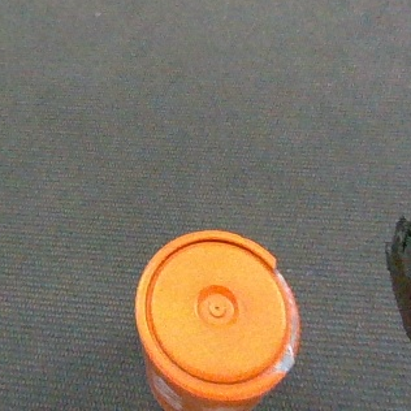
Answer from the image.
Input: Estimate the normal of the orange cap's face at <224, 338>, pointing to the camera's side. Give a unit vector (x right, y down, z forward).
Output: x=0.07, y=-0.47, z=-0.88
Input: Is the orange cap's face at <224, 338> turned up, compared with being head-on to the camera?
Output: Yes.
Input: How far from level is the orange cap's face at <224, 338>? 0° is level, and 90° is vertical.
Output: 3°.
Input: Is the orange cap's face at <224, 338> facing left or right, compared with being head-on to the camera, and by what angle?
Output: Right by 6°.
